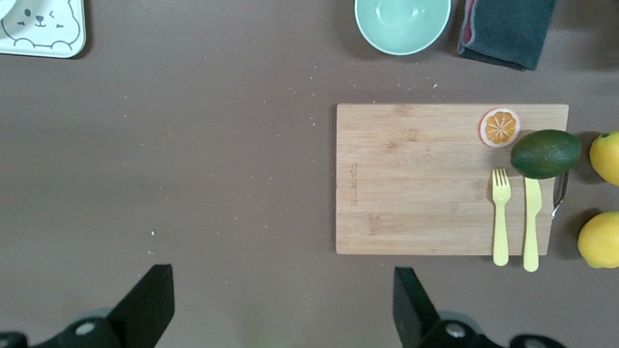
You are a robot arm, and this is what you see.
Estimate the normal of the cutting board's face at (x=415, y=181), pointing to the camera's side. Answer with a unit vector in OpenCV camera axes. [-0.05, 0.31, -0.95]
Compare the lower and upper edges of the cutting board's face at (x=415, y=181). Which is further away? lower
